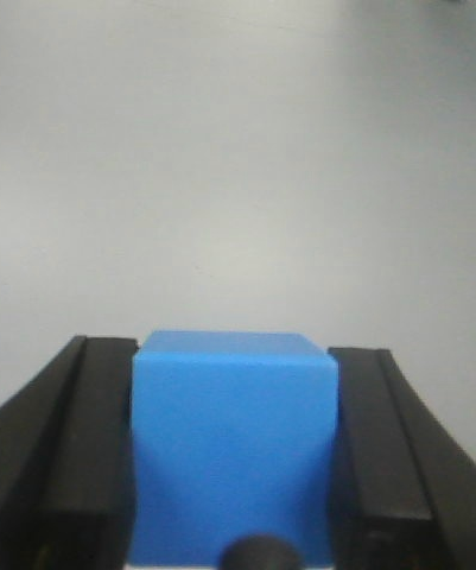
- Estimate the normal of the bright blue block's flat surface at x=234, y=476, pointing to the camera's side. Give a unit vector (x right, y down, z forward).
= (0.02, 0.16, -0.99)
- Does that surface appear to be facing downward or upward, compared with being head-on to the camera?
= down
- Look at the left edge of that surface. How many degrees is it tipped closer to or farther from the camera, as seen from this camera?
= closer by 1°
